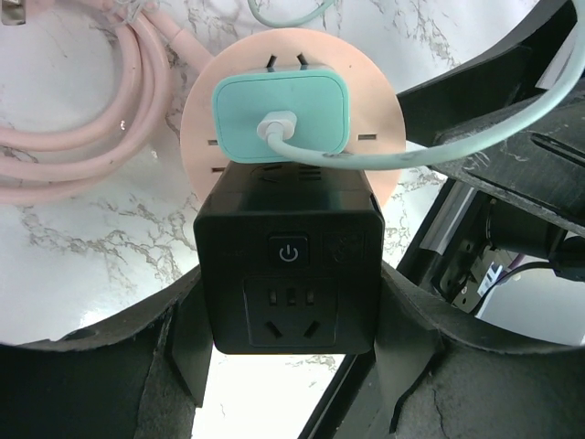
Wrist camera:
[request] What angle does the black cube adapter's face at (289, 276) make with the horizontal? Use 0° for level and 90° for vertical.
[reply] 36 deg
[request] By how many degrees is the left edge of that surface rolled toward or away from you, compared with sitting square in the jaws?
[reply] 1 deg away from me
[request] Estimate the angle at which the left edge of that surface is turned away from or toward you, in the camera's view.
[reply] 3 deg away from me
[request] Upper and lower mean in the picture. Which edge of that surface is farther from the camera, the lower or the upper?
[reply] the lower edge
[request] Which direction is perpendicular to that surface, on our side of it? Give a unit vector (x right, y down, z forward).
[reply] x=-0.03, y=0.32, z=-0.95
